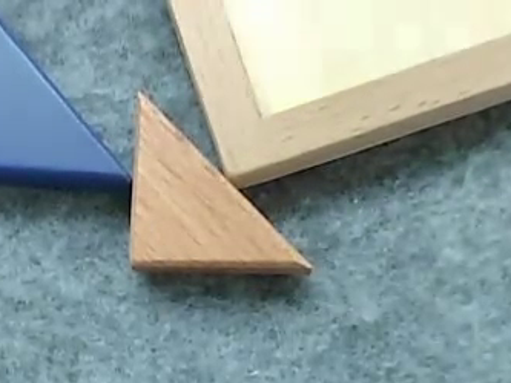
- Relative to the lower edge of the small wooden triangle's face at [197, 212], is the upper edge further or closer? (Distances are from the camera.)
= Further
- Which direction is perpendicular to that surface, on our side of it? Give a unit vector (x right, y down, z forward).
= x=-0.03, y=-0.31, z=-0.95
